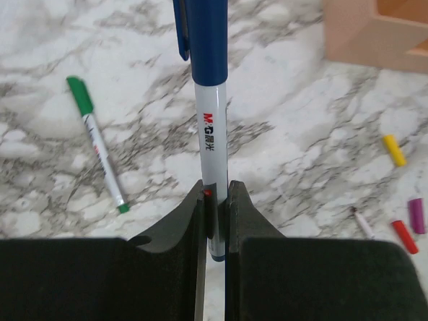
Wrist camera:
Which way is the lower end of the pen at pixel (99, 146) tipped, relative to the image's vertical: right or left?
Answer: Right
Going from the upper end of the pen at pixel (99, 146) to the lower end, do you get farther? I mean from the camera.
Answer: No
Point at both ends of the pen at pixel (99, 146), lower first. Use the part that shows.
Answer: (123, 212) and (74, 75)
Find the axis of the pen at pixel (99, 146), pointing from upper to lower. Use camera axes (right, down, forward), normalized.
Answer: [0.37, 0.93, -0.08]
